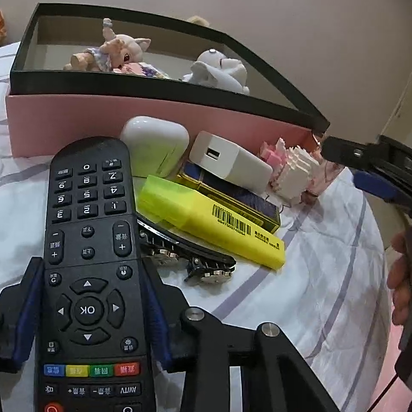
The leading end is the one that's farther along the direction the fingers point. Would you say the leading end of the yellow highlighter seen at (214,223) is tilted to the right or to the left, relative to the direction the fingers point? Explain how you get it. Ends: left (140,188); right (285,260)
Axis, right to left (right, down, forward): [-0.87, -0.42, -0.25]
Fingers: [-0.43, -0.29, 0.86]
Result: left
